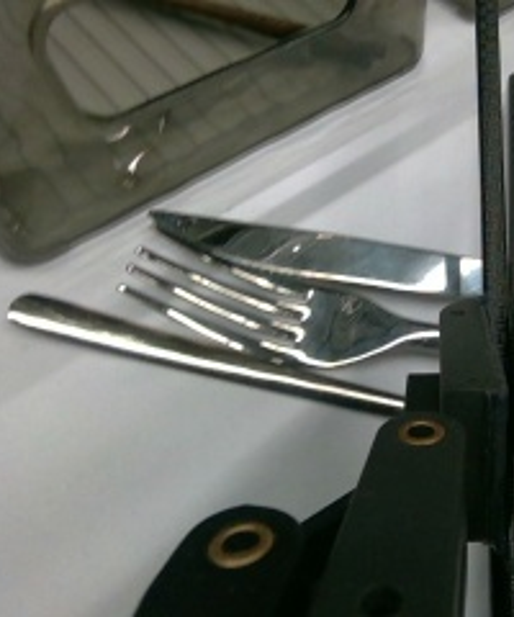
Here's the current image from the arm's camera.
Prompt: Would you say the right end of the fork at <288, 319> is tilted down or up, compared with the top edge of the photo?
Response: Down.

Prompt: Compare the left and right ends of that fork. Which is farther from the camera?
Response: Left.

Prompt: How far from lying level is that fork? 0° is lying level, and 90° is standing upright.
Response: 4°.

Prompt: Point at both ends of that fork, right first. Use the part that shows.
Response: <436, 344> and <118, 289>

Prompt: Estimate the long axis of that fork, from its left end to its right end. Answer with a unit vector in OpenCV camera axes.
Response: x=0.91, y=0.17, z=-0.38

